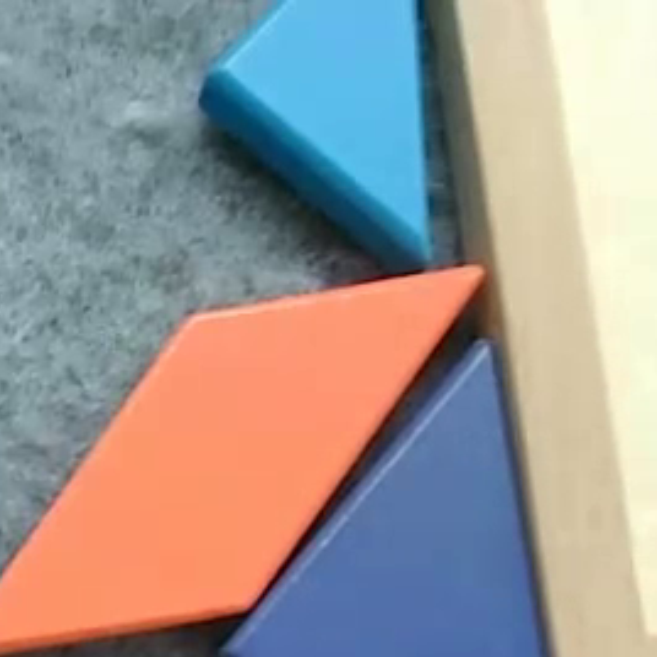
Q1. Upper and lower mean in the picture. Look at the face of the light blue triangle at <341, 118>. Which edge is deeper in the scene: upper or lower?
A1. The upper edge

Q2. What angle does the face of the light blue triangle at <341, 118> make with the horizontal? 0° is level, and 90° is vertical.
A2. 2 deg

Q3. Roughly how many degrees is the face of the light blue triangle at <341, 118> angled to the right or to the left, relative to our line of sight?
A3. To the right by 16 deg

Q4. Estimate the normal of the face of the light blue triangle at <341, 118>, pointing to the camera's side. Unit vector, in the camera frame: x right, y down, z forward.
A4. x=0.25, y=-0.30, z=-0.92

